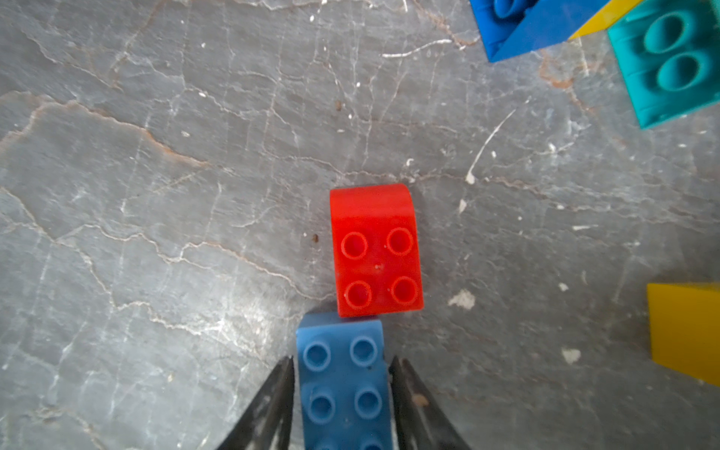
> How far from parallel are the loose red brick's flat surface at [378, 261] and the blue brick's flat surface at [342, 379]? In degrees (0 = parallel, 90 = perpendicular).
7°
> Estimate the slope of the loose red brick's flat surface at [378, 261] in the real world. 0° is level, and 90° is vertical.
2°
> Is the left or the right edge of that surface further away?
right
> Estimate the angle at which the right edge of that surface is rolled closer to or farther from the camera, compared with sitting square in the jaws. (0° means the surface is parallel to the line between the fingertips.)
farther by 2°
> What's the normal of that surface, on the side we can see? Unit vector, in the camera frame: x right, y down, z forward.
(0.08, -0.04, -1.00)
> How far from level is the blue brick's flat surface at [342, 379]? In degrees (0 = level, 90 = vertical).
6°
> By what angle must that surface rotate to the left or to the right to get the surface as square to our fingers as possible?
turn it left by 2°
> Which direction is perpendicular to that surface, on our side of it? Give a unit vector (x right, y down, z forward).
(0.08, -0.15, -0.99)
